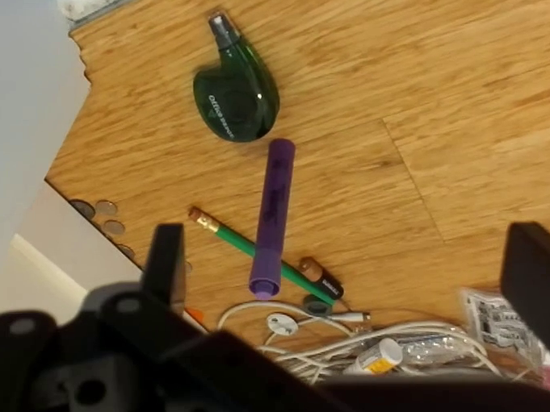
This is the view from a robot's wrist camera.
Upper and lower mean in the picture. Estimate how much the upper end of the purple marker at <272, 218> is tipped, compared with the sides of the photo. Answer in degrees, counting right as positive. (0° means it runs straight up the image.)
8

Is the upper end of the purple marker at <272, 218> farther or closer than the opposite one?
farther

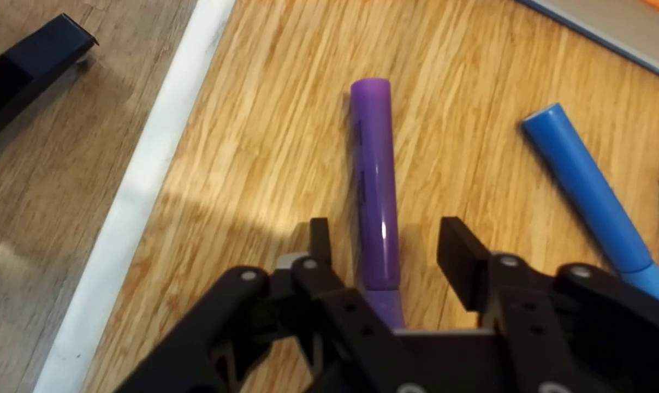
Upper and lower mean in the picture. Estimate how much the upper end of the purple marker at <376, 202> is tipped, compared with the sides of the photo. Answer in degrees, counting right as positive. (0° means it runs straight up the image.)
-2

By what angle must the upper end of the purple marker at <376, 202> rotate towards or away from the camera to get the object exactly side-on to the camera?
turn it 2° towards the camera

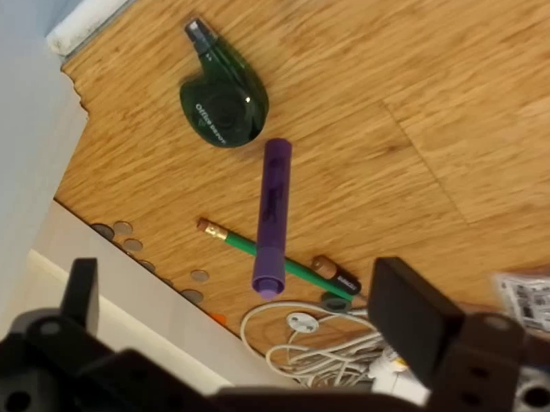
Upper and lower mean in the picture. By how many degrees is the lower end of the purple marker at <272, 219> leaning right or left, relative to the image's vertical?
5° left

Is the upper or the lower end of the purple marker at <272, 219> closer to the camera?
lower

